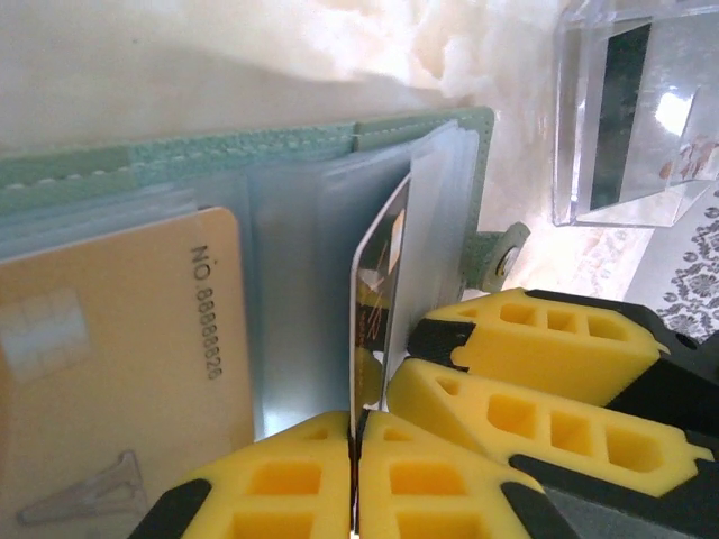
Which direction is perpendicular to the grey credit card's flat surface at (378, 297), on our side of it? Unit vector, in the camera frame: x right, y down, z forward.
x=0.87, y=0.23, z=-0.43

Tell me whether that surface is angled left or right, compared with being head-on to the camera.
right

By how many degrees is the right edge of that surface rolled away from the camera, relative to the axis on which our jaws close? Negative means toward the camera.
60

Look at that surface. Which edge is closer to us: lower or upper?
upper

